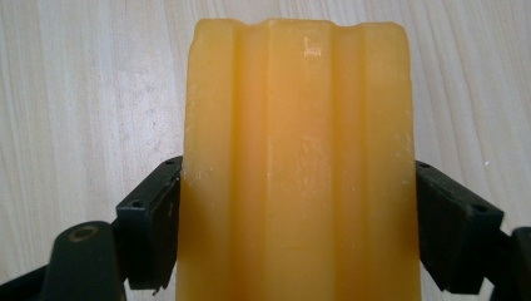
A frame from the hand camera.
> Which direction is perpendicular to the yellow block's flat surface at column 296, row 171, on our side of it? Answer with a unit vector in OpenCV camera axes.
(0.01, -0.14, -0.99)
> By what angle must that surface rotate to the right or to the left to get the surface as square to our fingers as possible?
0 degrees
